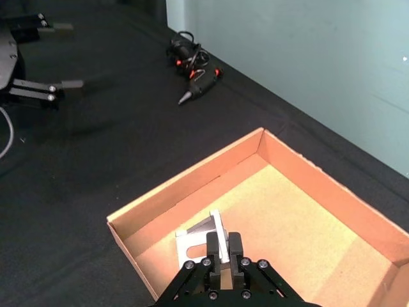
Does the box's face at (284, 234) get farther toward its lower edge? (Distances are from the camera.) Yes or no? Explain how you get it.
Normal (right, down, forward): (0.10, -0.68, -0.73)
Result: no
